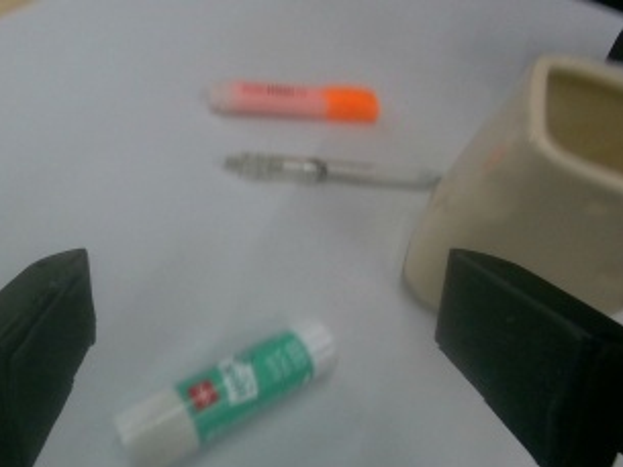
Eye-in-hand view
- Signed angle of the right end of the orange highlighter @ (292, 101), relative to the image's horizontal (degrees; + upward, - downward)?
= -4
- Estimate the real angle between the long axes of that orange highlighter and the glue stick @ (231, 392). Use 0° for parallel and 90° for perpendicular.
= 24°
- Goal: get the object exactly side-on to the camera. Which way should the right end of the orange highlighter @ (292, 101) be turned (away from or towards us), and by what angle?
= turn it 19° towards us
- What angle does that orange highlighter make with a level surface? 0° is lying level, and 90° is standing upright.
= 0°
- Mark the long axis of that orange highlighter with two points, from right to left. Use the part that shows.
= (379, 106) and (209, 96)
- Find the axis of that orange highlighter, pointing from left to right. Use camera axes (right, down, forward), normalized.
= [0.93, 0.01, 0.36]
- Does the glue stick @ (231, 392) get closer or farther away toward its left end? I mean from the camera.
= closer
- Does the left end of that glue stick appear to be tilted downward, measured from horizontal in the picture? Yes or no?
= yes
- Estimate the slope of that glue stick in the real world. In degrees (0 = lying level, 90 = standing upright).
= 5°
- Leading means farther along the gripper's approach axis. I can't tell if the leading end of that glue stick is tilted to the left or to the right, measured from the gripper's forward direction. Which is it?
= right
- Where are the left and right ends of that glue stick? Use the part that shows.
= (125, 450) and (331, 336)
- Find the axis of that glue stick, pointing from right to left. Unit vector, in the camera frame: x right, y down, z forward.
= [-0.80, 0.37, -0.47]
